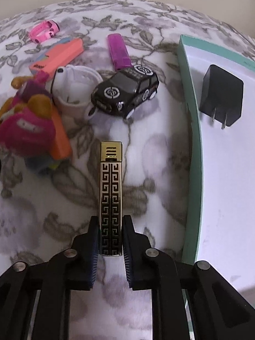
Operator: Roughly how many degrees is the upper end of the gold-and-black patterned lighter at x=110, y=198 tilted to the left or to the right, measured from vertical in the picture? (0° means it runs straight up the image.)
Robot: 0 degrees
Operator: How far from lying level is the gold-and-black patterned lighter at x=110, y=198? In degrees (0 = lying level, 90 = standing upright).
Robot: 5 degrees
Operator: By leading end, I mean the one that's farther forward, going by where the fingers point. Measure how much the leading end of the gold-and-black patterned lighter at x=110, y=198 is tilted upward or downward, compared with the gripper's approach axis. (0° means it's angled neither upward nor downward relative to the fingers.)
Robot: upward by 68 degrees
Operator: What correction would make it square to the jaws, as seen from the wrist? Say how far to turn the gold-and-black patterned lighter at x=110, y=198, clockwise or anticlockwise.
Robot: 0 degrees
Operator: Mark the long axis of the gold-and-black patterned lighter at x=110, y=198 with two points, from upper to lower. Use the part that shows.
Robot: x=110, y=141 and x=110, y=255
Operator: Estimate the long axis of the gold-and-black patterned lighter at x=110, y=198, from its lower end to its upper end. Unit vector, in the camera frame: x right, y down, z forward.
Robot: x=-0.01, y=-0.99, z=0.16
